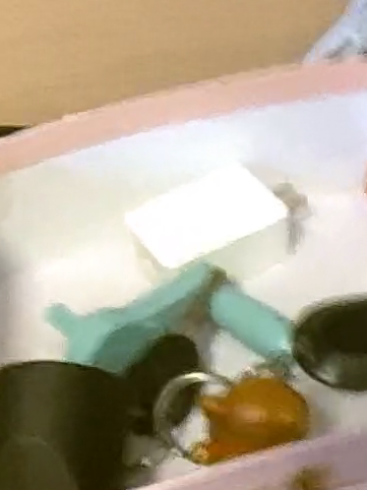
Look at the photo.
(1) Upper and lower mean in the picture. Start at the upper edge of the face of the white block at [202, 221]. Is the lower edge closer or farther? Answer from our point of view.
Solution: closer
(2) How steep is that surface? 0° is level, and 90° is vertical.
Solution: 3°
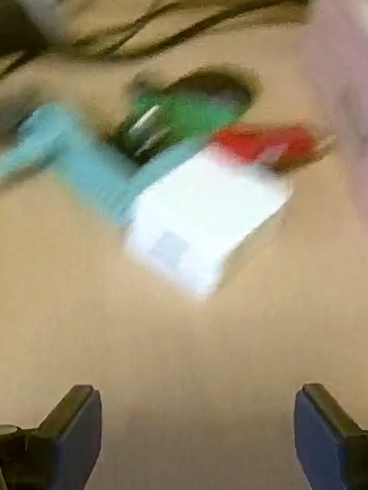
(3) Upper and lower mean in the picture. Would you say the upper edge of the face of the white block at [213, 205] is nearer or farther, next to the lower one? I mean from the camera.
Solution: farther
